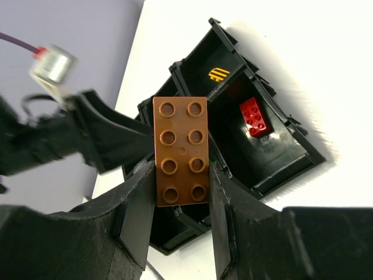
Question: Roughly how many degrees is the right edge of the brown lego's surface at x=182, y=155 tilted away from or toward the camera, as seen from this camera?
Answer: 8 degrees away from the camera

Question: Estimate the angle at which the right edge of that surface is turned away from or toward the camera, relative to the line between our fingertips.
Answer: 11 degrees away from the camera

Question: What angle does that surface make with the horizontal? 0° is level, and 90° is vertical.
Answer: 53 degrees

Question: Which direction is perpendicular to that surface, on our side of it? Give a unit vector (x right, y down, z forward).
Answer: [0.16, -0.02, -0.99]

